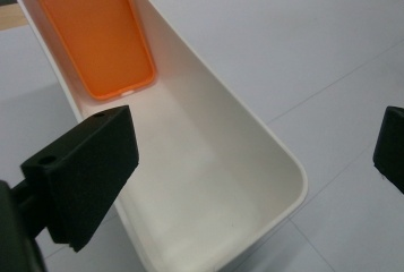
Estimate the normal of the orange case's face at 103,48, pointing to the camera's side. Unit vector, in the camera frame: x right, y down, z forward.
[0.44, 0.36, -0.82]
